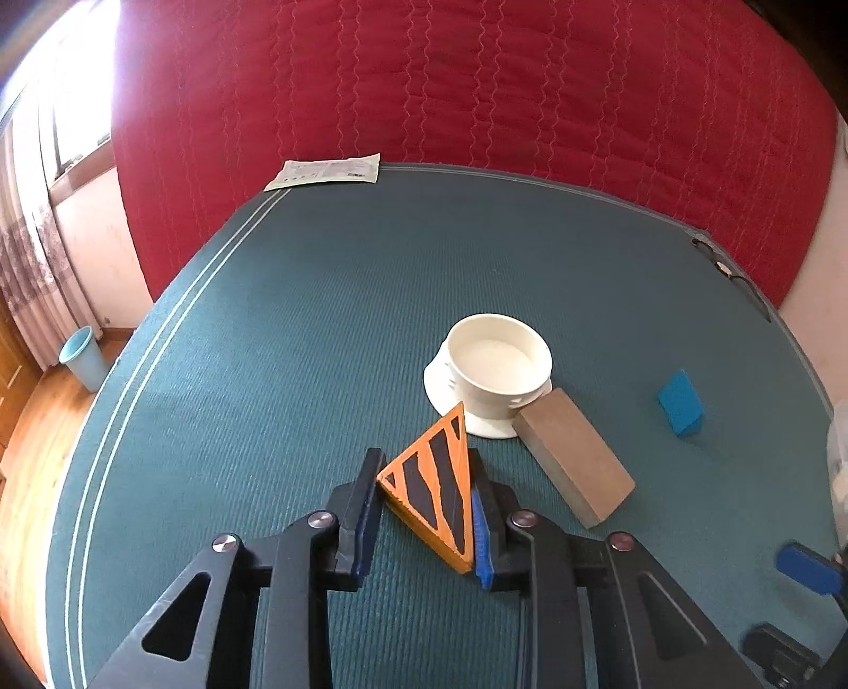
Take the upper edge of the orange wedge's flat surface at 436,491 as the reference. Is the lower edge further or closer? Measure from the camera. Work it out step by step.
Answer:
Normal (right, down, forward): x=0.04, y=-0.68, z=-0.73
Result: Closer
